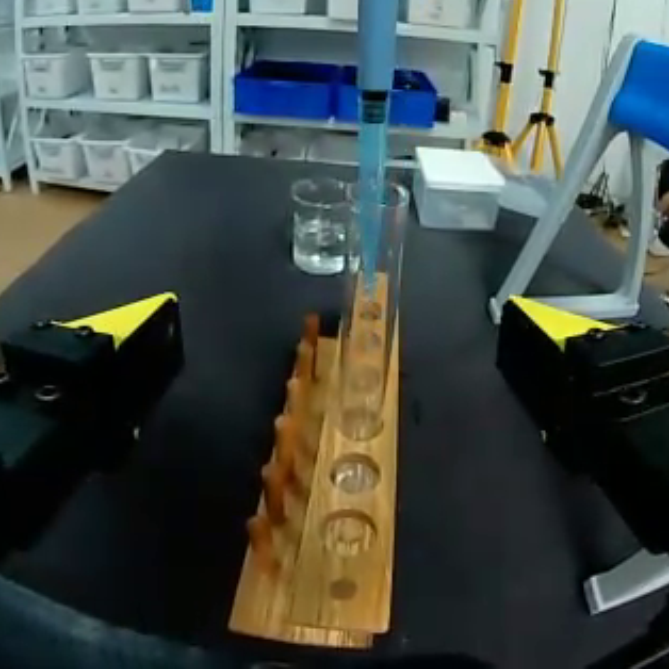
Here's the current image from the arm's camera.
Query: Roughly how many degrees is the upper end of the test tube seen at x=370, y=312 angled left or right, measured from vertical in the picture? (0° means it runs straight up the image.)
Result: right by 5 deg
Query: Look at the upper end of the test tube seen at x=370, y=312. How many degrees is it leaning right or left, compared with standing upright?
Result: left by 1 deg
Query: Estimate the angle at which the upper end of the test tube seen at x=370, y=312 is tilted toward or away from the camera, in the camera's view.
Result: toward by 43 deg
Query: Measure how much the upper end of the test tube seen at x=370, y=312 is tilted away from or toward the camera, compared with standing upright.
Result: toward by 1 deg
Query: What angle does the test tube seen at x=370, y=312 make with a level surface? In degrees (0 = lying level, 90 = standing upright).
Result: 89 deg
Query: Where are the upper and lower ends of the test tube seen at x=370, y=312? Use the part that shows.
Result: x=380, y=183 and x=357, y=440
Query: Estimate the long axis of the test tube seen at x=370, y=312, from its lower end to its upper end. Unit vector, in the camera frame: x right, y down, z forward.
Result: [0.03, -0.74, -0.67]
